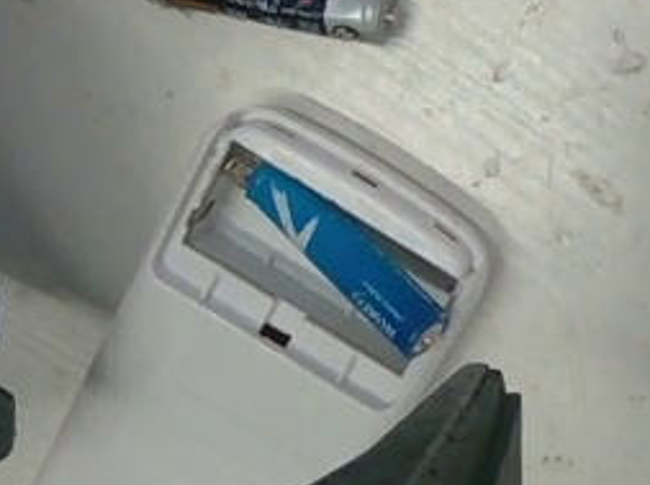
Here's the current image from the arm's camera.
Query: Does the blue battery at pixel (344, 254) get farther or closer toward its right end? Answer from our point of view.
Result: closer
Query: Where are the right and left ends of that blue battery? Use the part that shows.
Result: (434, 337) and (250, 167)
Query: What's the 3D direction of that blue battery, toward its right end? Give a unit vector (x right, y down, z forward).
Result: x=0.70, y=0.66, z=-0.27
